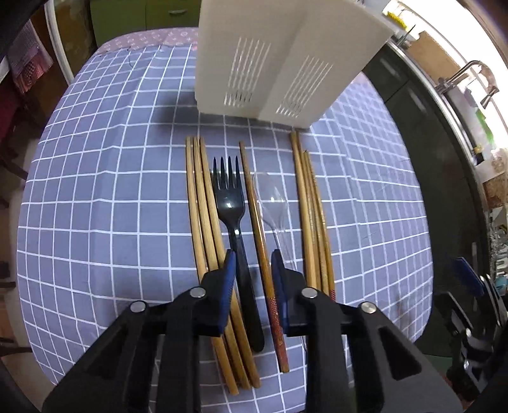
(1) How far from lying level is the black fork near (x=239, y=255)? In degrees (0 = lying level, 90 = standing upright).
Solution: 2 deg
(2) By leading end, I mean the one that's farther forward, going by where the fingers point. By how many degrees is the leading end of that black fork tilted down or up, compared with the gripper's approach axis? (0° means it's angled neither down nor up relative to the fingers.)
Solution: Up by 59 deg
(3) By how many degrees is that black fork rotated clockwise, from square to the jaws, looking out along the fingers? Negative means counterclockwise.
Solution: -12
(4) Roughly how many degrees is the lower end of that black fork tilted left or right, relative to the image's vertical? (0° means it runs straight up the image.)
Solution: Right by 10 deg
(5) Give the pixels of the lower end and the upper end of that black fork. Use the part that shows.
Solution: (x=258, y=351) and (x=223, y=156)
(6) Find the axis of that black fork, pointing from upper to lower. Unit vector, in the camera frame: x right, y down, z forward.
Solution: x=0.18, y=0.94, z=-0.28
